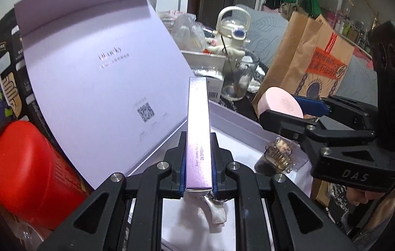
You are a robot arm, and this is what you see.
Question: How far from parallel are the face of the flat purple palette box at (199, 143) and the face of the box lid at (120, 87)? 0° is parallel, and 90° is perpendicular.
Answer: 45°.

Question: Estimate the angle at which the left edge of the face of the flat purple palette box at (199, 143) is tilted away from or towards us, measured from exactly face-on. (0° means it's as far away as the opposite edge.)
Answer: Towards by 2°.

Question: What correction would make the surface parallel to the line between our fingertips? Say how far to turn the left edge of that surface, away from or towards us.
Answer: 0°.

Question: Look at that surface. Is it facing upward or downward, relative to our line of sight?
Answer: Up.

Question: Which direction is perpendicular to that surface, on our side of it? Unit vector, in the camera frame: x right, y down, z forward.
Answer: (0.02, -0.51, -0.86)

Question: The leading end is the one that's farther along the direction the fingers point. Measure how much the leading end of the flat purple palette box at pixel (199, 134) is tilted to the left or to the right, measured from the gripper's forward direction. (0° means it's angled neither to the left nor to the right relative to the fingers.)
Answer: Right by 1°.

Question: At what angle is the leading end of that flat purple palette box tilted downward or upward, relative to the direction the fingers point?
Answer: Up by 34°.

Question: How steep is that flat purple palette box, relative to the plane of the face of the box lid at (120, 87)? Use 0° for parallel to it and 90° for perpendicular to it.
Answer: 17°.

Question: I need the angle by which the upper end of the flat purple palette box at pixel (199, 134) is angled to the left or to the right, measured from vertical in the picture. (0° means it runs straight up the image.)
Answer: 0°.

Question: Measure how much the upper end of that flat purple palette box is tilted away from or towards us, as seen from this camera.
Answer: Away by 31°.

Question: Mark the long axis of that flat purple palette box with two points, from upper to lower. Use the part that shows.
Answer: (198, 76) and (199, 192)

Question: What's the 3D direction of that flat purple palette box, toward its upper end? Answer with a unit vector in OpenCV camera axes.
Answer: (0.00, -0.87, 0.50)

